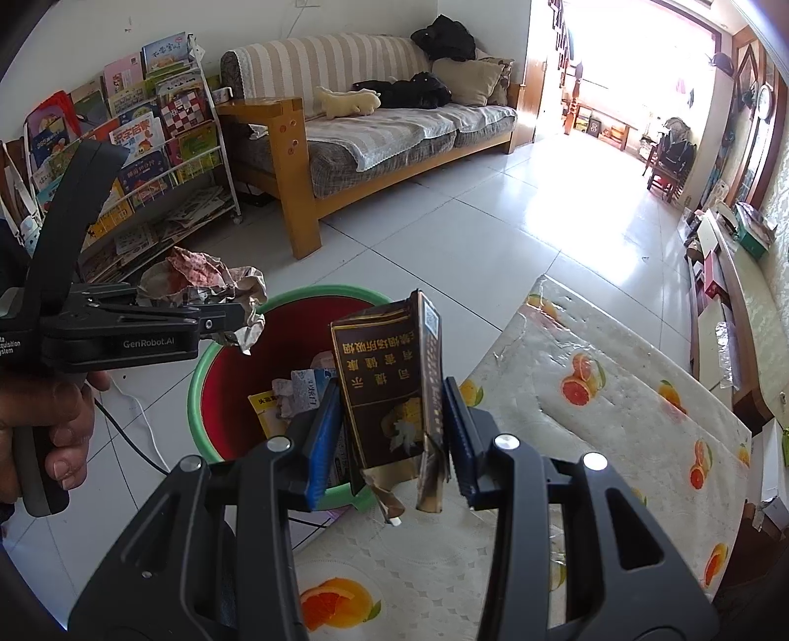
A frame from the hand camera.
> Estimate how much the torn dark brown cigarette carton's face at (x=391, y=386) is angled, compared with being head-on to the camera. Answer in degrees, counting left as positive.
3
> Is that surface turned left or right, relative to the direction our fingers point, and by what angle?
4° left
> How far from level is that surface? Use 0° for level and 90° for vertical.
15°
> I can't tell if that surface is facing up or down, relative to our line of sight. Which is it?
up
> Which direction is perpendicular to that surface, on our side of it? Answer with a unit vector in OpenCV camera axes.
x=-0.04, y=-0.42, z=-0.91
